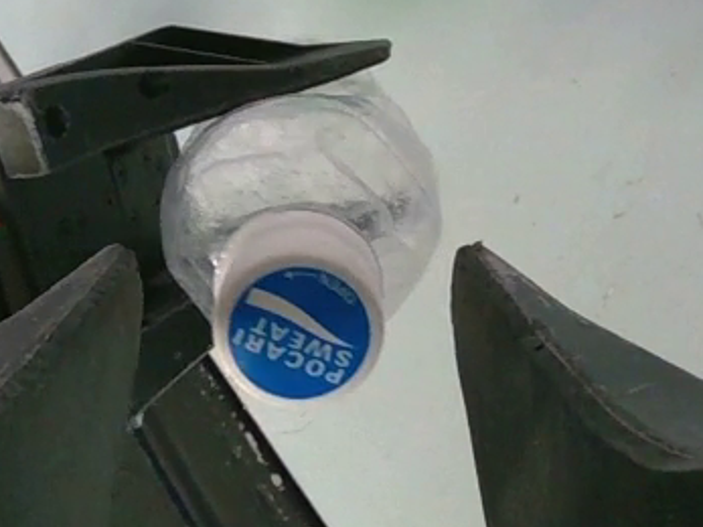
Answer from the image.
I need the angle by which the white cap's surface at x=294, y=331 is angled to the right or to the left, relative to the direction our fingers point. Left by 6°
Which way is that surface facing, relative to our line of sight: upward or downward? Down
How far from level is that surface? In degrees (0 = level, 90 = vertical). 40°
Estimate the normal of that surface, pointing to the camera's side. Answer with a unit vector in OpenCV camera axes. x=-0.03, y=0.36, z=-0.93
